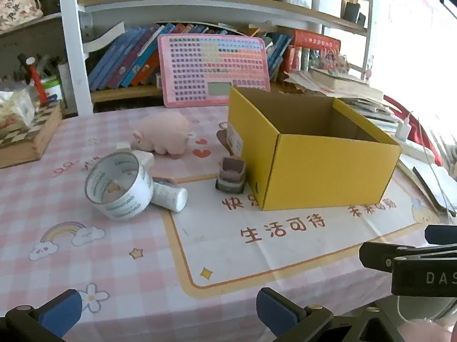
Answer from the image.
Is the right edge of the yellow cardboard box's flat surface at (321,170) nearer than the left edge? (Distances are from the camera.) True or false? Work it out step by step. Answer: Normal (right, down, forward): [0.24, 0.54, -0.81]
Result: false
